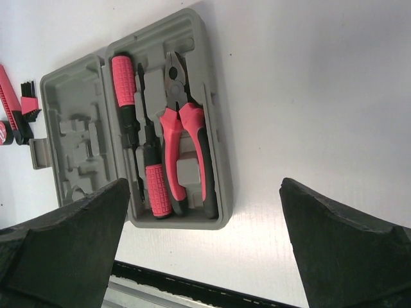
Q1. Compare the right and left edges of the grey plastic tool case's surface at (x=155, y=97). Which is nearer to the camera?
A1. Right.

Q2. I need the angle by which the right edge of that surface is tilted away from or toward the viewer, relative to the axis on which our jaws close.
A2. Toward by 32 degrees.

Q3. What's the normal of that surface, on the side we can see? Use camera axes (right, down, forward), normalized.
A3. x=-0.53, y=0.05, z=-0.85

